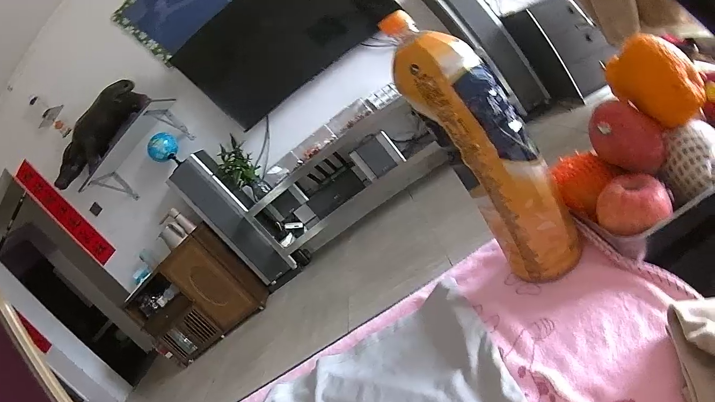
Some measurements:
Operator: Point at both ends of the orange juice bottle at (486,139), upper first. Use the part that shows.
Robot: (392,15) and (556,278)
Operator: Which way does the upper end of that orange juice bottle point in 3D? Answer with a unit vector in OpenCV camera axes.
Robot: (-0.59, -0.79, -0.17)
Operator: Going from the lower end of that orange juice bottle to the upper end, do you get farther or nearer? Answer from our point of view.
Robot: Nearer
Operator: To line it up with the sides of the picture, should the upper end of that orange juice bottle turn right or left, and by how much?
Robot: Turn it right by 32 deg
